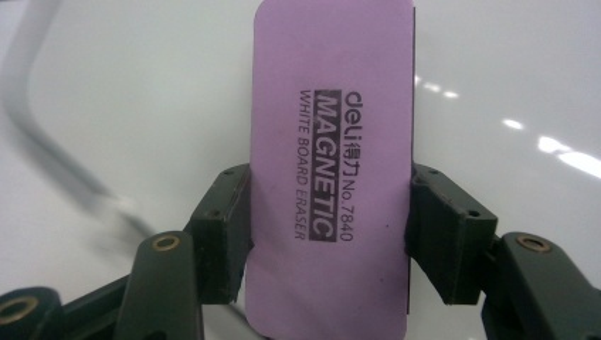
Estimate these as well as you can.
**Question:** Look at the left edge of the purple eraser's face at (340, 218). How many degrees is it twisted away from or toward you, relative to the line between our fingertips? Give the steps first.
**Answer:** Normal (right, down, forward): [-0.09, 0.13, -0.99]
Line between the fingertips: [1.00, 0.01, 0.01]
Result: 6° away.

